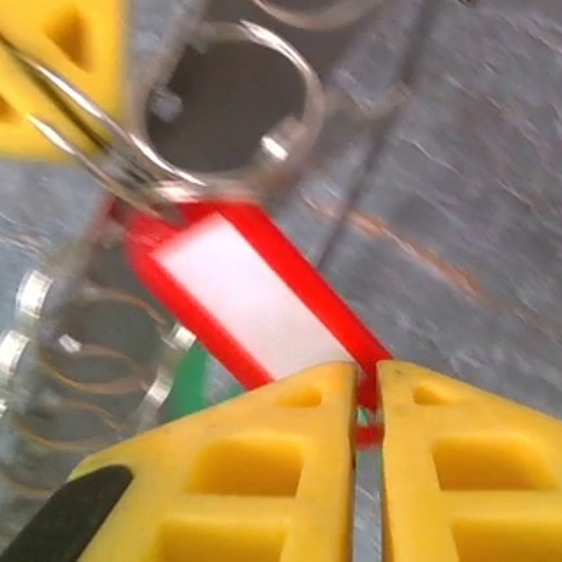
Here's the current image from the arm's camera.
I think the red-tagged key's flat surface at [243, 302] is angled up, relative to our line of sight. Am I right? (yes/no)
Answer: No
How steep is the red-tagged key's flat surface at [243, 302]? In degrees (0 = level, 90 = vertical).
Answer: 31°
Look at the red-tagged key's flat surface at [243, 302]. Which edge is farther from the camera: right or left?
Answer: The left edge
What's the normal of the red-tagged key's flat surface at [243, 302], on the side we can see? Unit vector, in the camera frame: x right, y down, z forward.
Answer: (-0.15, 0.29, -0.94)
